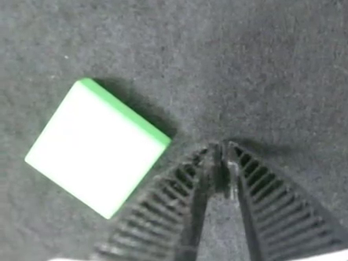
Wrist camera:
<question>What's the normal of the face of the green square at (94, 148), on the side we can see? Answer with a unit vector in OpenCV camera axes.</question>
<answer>x=-0.25, y=0.29, z=-0.93</answer>
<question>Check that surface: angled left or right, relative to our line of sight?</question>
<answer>Left</answer>
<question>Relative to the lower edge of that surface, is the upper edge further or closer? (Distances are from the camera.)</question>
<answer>Closer</answer>
